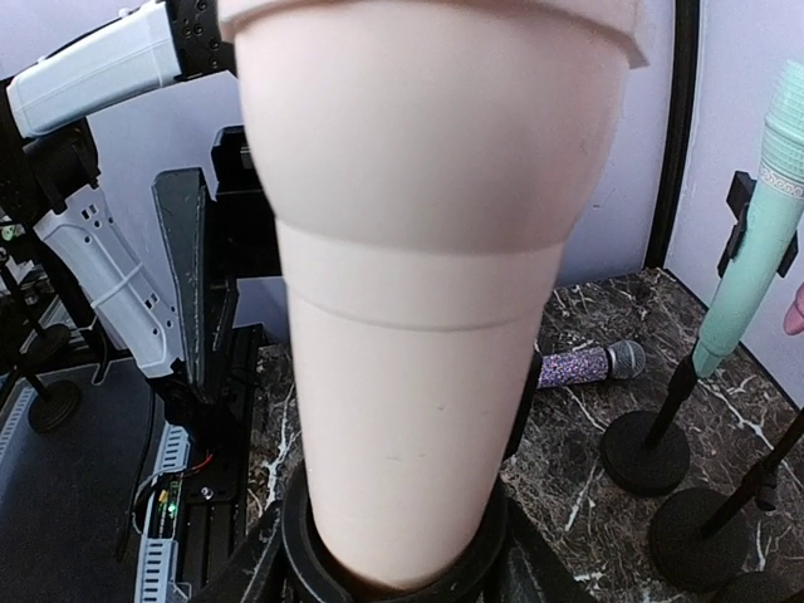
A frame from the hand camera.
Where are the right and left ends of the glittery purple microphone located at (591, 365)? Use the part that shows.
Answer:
(645, 356) and (536, 374)
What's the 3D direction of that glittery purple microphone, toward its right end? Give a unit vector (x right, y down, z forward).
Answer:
(0.98, -0.14, -0.16)
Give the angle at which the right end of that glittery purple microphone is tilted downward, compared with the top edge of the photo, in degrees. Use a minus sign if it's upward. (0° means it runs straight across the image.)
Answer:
-9
